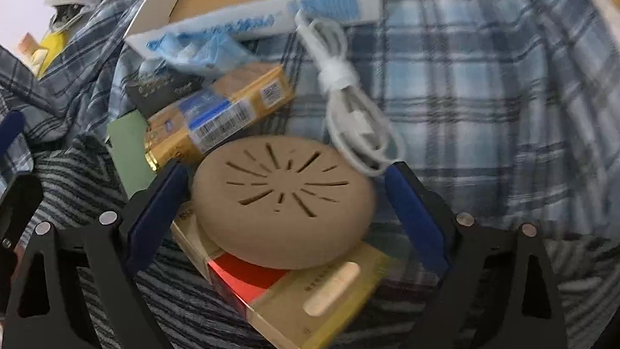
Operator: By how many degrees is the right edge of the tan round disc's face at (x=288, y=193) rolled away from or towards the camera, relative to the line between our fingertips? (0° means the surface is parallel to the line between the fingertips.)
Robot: 4 deg away.
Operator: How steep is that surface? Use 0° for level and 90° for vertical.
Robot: 39 deg.
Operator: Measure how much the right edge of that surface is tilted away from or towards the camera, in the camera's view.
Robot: 6 deg away.
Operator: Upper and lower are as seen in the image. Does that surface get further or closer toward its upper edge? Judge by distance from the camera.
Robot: Further.
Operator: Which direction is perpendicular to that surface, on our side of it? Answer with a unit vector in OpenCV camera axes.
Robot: (0.12, -0.72, -0.69)
